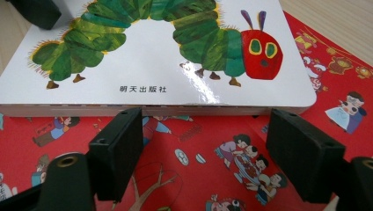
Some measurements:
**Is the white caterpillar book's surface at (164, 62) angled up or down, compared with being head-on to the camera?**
up

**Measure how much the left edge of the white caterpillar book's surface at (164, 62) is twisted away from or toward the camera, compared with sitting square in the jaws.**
toward the camera by 1°

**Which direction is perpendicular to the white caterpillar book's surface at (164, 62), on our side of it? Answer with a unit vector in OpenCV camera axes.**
x=0.03, y=-0.49, z=-0.87

